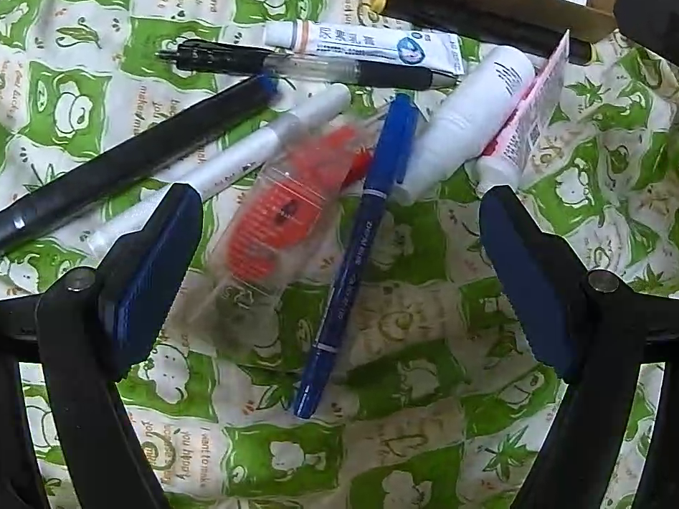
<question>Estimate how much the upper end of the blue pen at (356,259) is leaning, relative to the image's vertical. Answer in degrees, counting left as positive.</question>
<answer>-18</answer>
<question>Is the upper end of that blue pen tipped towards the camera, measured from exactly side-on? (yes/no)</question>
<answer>no</answer>
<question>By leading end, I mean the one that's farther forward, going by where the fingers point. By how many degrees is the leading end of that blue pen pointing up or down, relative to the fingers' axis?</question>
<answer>42 degrees up</answer>
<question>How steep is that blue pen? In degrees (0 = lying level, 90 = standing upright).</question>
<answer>2 degrees</answer>
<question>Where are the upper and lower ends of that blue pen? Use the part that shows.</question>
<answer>(407,95) and (299,417)</answer>
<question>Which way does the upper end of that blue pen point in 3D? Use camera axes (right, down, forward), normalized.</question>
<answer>[0.31, -0.94, 0.14]</answer>
